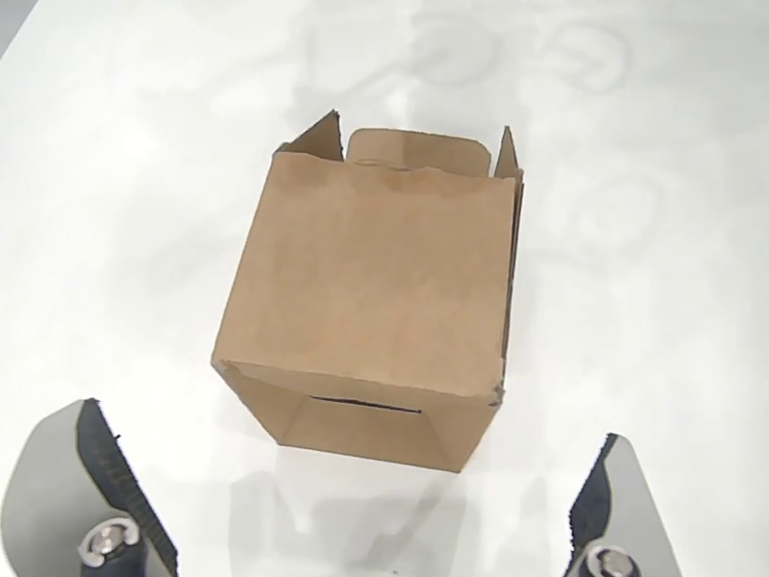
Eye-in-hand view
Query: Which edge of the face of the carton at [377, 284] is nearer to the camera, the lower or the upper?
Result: Lower
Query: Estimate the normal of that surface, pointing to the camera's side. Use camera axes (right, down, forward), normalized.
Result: (0.00, -0.57, -0.82)
